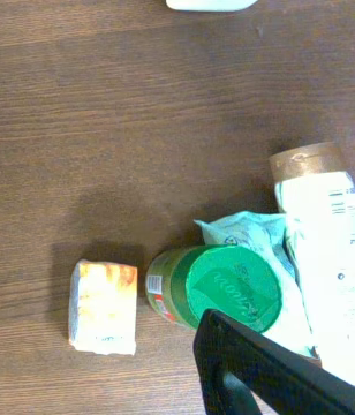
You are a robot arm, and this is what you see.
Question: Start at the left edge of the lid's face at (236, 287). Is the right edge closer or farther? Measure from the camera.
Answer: farther

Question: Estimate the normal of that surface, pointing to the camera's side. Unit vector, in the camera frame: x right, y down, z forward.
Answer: (0.38, -0.15, -0.91)

